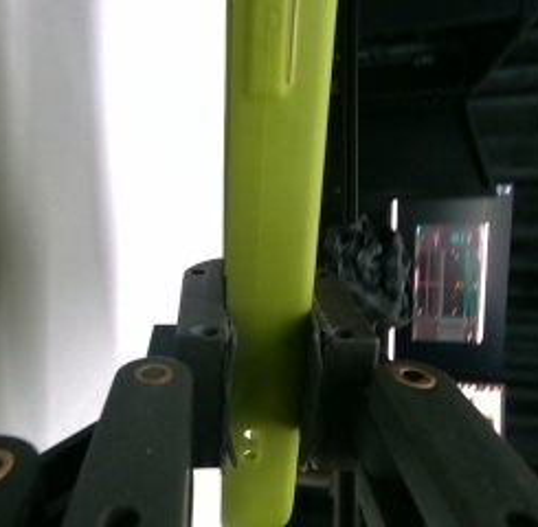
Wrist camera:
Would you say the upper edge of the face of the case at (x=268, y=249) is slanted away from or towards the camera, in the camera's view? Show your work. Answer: Normal (right, down, forward): x=0.08, y=0.28, z=-0.96
Result: towards
